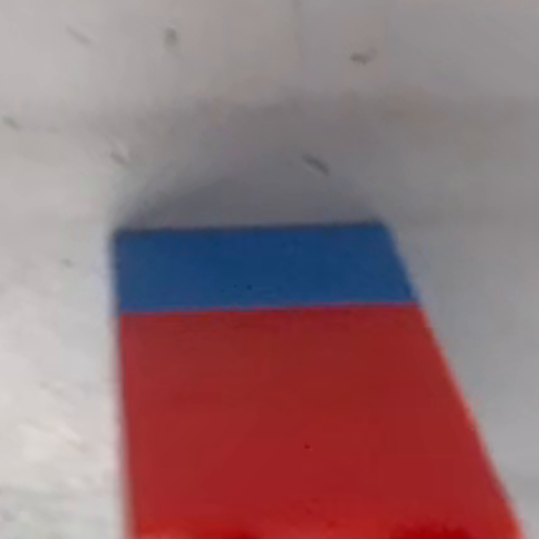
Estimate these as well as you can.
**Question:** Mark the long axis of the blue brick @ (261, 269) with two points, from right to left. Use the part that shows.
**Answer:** (411, 263) and (114, 275)

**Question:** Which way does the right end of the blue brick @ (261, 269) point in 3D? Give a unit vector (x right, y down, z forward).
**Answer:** x=0.99, y=-0.05, z=0.09

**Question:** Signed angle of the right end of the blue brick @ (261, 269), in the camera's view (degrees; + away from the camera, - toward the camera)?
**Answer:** 5

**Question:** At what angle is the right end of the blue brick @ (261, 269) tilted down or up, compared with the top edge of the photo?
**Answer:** 2 deg up.

